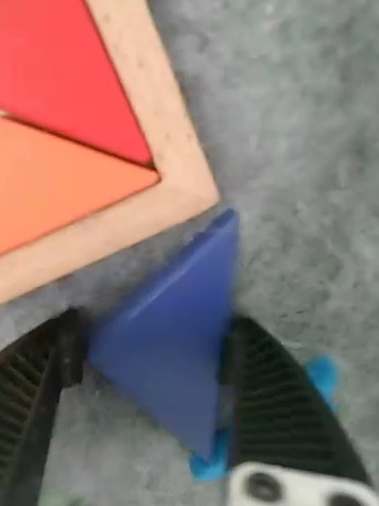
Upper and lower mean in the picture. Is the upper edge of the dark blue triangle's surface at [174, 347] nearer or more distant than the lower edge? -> nearer
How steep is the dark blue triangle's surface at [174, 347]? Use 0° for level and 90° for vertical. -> 1°
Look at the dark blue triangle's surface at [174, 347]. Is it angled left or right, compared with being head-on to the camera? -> right
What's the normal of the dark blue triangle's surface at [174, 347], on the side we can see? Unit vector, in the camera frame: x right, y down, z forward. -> (0.22, 0.34, -0.92)
